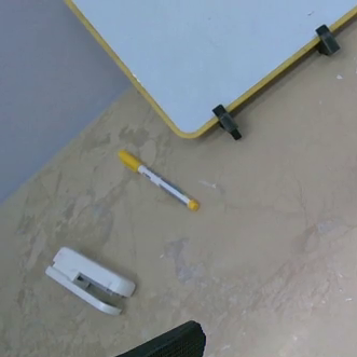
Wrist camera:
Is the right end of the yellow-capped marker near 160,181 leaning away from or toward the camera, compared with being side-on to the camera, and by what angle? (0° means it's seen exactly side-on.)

toward the camera by 47°

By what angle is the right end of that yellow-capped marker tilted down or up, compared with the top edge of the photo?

down by 35°

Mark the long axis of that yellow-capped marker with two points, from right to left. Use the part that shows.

199,208 and 118,152

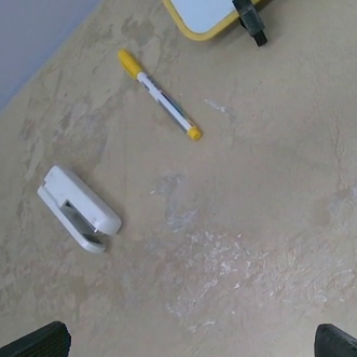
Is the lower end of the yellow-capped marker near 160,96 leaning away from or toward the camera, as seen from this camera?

toward the camera

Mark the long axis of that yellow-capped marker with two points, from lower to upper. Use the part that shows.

199,138 and 118,52

